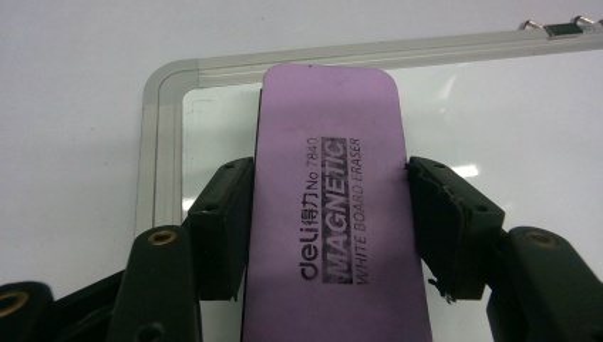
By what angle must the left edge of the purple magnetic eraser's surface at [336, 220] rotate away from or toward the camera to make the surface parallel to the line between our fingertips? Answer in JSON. {"turn": "away", "degrees": 4}
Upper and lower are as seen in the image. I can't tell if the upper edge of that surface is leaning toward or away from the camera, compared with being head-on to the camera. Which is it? Away
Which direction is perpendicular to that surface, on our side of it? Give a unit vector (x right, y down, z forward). [0.07, -0.41, -0.91]
